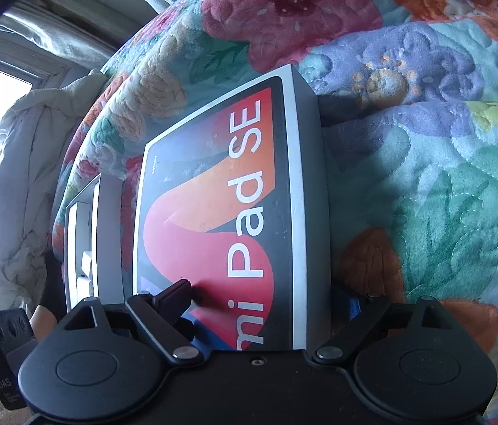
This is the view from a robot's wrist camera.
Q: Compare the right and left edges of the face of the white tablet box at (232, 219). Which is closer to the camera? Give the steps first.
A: Normal (right, down, forward): (-0.59, -0.19, -0.78)
Result: Right.
